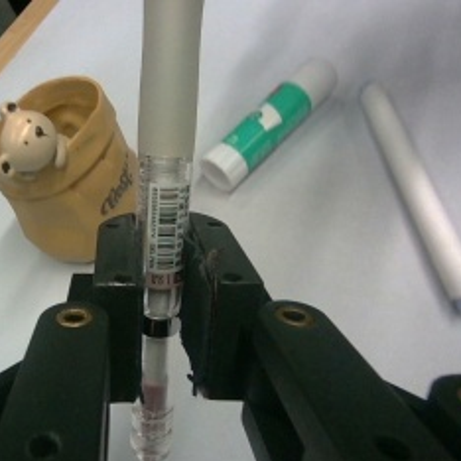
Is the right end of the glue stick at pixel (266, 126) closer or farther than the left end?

Farther.

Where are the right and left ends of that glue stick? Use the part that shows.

(330, 64) and (210, 180)

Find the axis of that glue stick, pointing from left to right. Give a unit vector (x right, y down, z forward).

x=0.66, y=-0.68, z=0.33

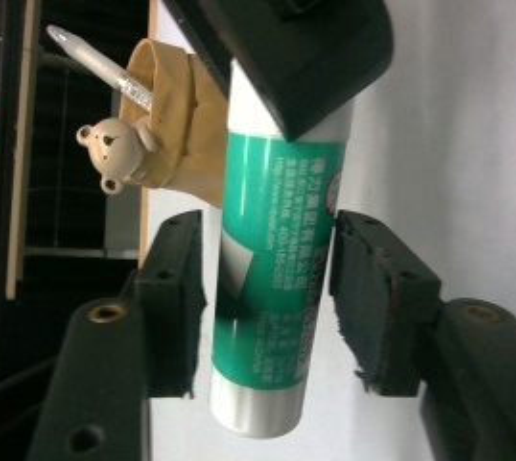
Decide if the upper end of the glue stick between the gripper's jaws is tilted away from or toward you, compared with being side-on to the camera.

Toward me.

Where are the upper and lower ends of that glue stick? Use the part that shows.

(294, 66) and (252, 437)

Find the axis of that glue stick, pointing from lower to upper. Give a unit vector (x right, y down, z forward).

x=0.09, y=-0.93, z=-0.35

